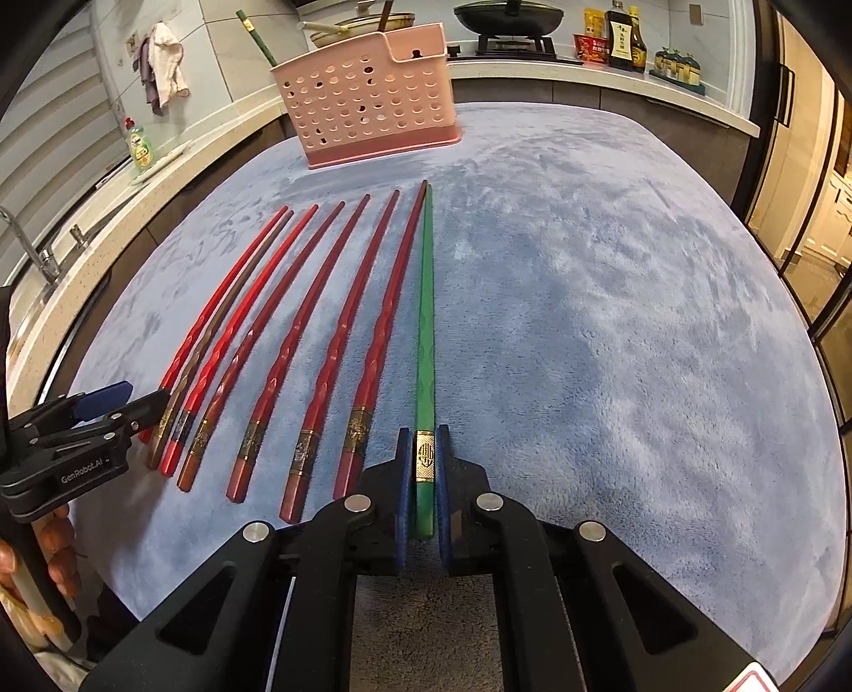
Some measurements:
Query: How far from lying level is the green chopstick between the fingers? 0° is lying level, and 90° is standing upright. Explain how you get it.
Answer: Ends: lower (424, 538); upper (428, 185)
Axis, upper to lower (right, down, forward): (-0.01, 0.78, -0.62)
Up: (-0.17, -0.59, -0.79)
Result: 2 degrees
